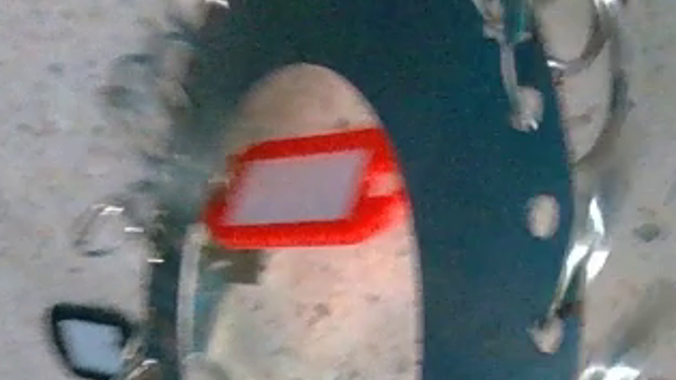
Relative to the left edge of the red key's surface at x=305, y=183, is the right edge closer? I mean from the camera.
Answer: Yes.
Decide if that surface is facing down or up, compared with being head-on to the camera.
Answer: Up.
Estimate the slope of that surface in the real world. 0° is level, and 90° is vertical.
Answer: 42°.
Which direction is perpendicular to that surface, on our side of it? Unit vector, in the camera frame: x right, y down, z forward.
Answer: [-0.68, -0.48, -0.56]
